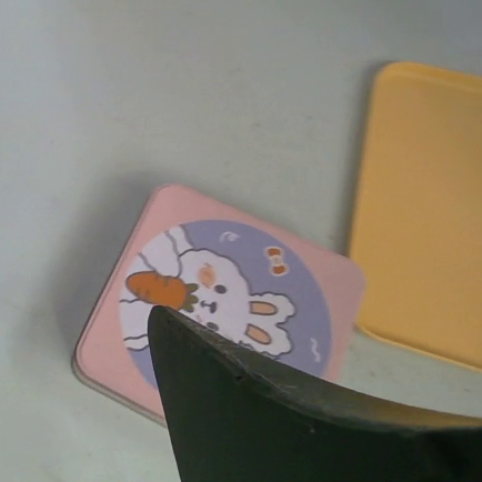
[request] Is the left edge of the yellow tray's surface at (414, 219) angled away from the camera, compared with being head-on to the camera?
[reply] No
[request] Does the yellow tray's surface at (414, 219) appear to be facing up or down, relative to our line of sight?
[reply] Up
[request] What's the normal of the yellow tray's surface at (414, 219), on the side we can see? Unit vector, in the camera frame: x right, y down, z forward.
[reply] [0.36, -0.35, -0.86]
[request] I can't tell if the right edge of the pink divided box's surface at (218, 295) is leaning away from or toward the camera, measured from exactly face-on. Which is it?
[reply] Away from the camera
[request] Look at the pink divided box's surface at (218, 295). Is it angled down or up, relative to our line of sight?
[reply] Up
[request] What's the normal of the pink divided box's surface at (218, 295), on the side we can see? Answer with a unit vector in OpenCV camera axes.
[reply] [0.37, -0.36, -0.86]
